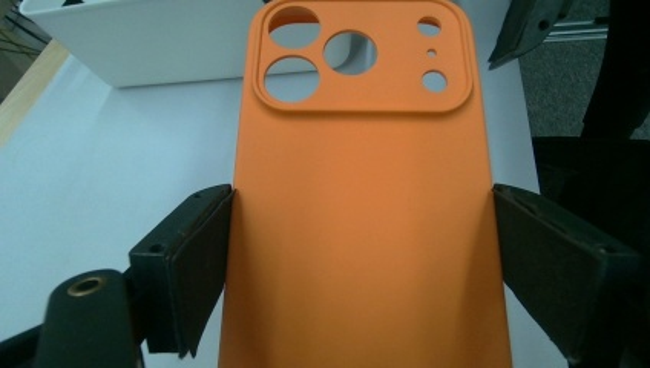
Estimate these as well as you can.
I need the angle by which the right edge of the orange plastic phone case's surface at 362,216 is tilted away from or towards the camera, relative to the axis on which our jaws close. 1 degree towards the camera
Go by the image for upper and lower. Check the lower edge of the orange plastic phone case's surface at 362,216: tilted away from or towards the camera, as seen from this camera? Towards the camera
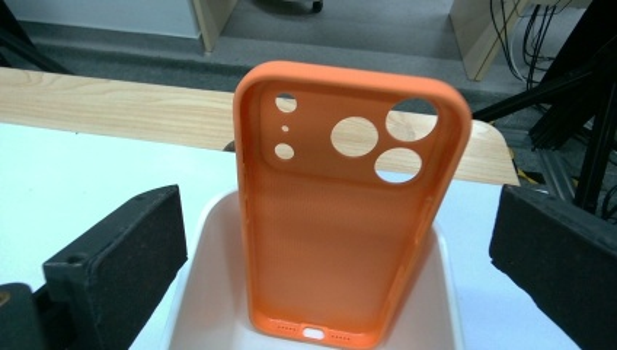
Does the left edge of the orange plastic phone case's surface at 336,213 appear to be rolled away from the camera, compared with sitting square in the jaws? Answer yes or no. Yes
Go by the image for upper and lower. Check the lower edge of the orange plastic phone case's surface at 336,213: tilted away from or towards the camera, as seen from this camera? Away from the camera
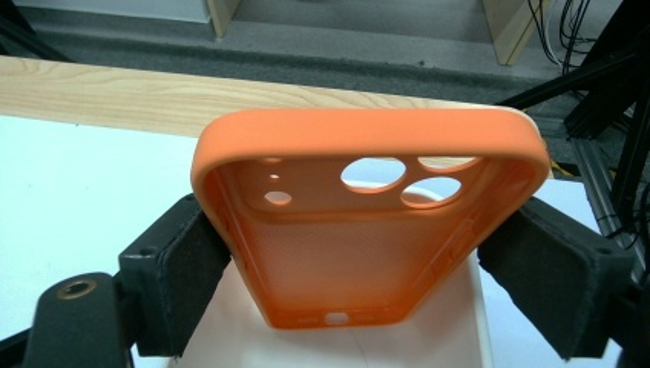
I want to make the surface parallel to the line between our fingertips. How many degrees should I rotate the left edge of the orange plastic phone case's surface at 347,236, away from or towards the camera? Turn it 2 degrees away from the camera
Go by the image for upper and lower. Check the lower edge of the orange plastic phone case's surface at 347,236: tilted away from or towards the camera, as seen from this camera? Away from the camera
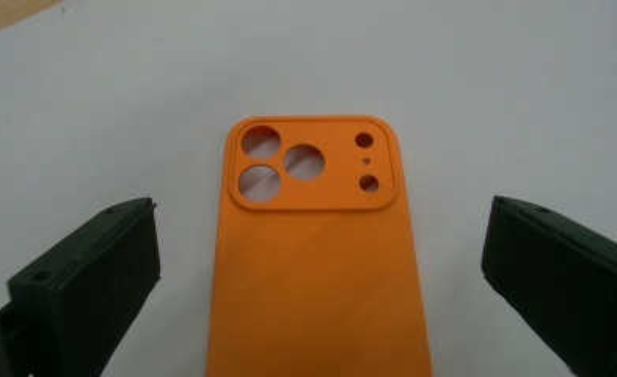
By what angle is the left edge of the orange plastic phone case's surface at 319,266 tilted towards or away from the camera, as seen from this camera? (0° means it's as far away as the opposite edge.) 4 degrees towards the camera
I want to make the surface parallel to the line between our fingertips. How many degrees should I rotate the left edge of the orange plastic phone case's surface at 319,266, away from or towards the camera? Turn it 2 degrees towards the camera
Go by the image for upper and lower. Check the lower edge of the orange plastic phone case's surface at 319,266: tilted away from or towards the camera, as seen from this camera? Towards the camera
